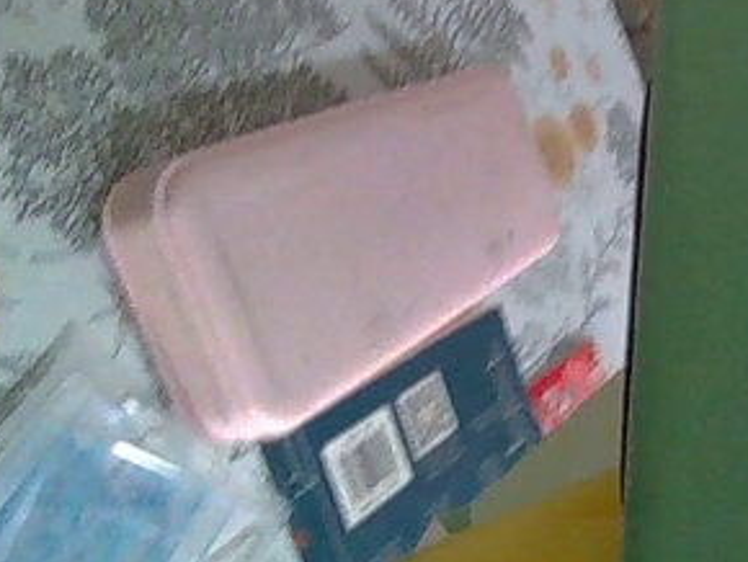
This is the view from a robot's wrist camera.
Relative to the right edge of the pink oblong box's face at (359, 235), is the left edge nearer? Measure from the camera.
Yes
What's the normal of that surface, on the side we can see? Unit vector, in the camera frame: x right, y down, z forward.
x=0.73, y=-0.16, z=-0.66
